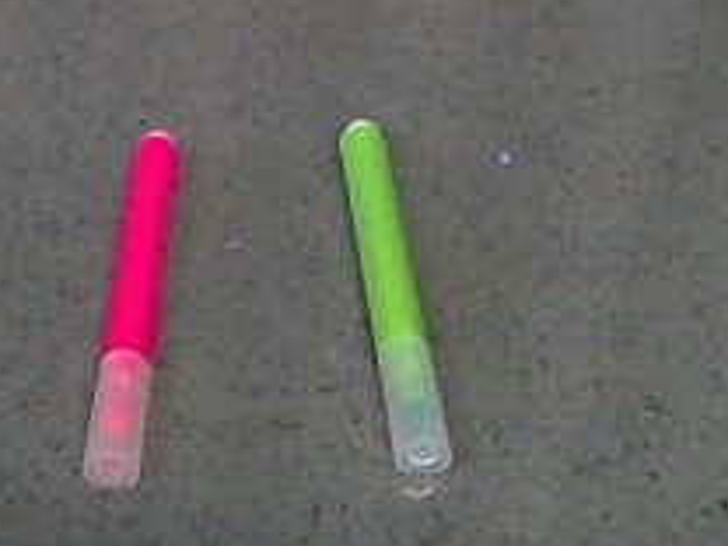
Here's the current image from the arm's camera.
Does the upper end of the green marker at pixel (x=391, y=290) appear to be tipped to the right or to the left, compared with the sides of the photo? left
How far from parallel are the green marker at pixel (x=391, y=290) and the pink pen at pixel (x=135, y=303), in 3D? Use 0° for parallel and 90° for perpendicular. 6 degrees
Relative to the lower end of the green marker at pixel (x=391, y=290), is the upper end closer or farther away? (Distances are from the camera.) farther away
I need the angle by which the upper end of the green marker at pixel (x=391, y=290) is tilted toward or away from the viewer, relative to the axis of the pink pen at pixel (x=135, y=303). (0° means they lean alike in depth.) 0 degrees
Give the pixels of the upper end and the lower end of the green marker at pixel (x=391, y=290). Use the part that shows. (x=357, y=120) and (x=426, y=472)
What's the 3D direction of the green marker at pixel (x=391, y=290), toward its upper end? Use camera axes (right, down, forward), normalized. [-0.11, -0.72, 0.68]
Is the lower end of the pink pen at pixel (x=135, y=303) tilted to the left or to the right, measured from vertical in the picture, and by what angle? 8 degrees left
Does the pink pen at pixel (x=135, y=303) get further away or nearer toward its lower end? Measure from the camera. nearer
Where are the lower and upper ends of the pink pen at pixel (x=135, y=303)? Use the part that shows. (x=110, y=488) and (x=158, y=130)
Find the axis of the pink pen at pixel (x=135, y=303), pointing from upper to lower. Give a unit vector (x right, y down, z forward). [0.01, 0.73, -0.69]
